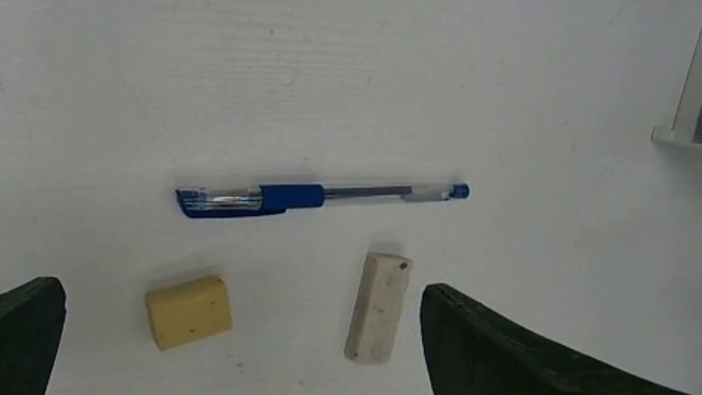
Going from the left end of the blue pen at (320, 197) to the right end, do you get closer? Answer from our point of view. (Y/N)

N

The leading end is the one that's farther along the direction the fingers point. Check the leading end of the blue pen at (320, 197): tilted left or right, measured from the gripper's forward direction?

right

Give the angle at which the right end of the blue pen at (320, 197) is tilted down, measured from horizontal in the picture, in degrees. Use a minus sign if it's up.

-3

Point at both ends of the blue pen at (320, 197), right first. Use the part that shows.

(469, 188) and (177, 205)

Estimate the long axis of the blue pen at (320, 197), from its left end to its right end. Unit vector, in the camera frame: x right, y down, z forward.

[0.81, -0.05, 0.59]

